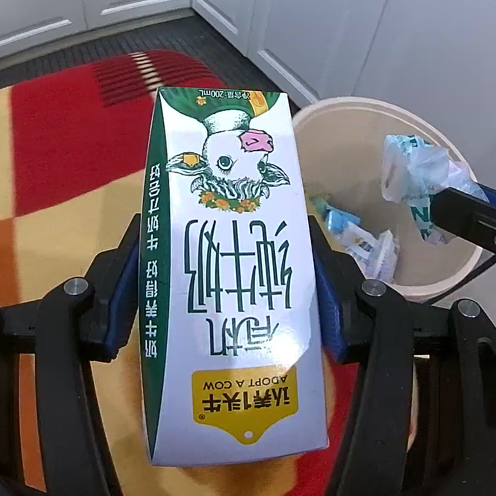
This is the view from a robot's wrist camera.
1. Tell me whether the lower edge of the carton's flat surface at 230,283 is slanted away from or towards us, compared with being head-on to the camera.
Towards.
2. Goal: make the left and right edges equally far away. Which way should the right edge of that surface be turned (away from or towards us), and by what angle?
Turn it 9 degrees towards us.
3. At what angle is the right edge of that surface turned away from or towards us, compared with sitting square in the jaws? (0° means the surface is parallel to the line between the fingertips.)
7 degrees away.
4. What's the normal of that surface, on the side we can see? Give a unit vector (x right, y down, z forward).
(0.20, -0.24, -0.95)
